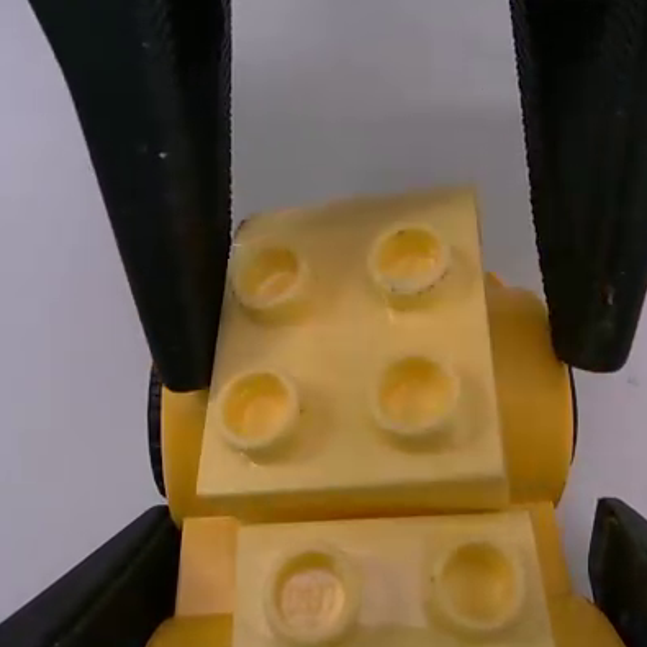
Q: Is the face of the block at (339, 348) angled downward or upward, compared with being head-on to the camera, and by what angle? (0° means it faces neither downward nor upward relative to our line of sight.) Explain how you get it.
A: Normal (right, down, forward): (-0.18, -0.44, -0.88)
Result: up by 24°
